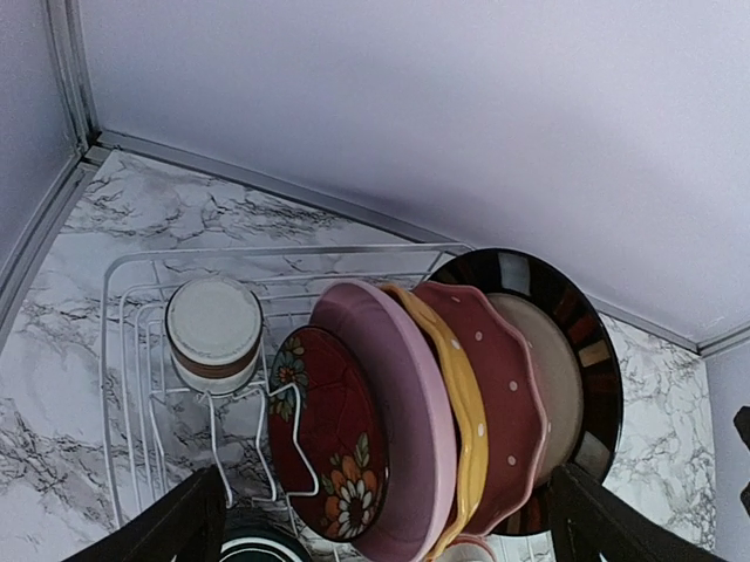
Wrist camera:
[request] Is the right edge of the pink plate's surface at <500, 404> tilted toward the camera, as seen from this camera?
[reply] Yes
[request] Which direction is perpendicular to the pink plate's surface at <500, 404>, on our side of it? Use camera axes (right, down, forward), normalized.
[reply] (-0.82, -0.09, -0.57)
